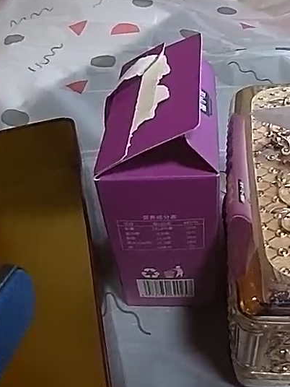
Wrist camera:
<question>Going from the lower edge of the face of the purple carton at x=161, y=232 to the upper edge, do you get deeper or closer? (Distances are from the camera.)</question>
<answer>Closer</answer>
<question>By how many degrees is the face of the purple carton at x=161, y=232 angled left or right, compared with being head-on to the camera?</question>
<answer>3° right</answer>
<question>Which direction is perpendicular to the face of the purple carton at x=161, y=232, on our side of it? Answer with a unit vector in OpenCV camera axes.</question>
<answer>x=0.00, y=0.70, z=-0.71</answer>
